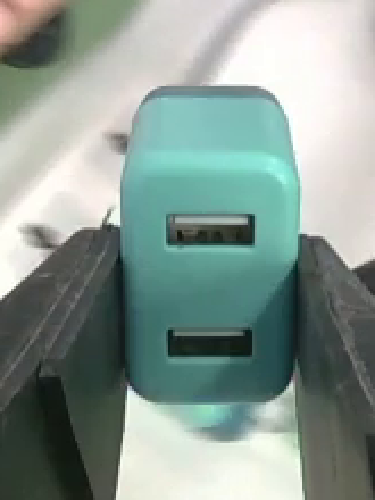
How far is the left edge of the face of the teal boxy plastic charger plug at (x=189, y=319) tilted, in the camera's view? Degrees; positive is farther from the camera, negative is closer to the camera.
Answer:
2
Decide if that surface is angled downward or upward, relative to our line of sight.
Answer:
down
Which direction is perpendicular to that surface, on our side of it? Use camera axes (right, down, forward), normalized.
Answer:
x=-0.04, y=0.40, z=-0.91
